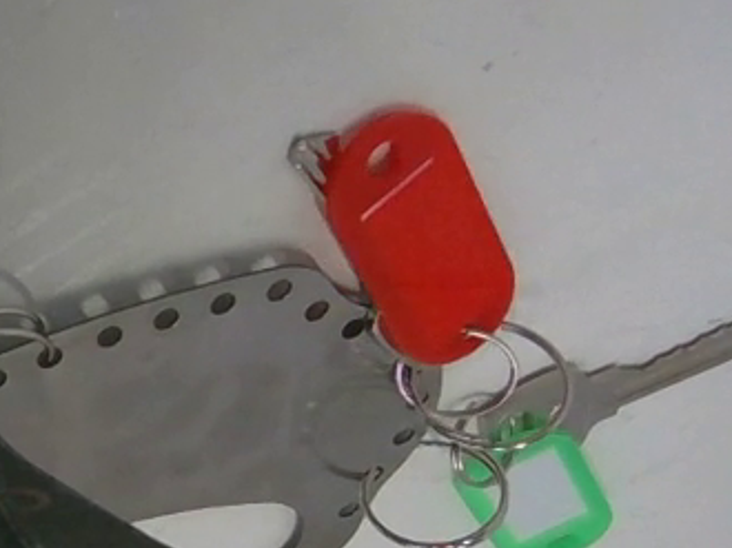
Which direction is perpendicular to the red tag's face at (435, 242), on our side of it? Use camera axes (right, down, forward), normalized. x=0.57, y=0.40, z=-0.72
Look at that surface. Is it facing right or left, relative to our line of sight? right
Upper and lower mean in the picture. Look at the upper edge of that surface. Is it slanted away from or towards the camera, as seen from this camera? towards the camera
